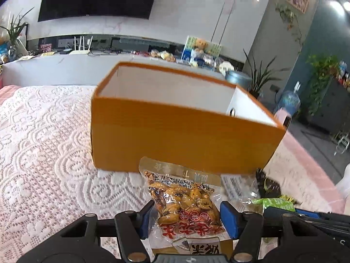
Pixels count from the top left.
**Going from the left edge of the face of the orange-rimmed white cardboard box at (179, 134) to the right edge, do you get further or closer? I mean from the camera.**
further

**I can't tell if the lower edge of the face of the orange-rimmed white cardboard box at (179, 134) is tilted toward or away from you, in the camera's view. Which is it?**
away

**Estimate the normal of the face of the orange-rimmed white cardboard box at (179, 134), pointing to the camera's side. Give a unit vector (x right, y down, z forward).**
(0.13, 0.54, -0.83)

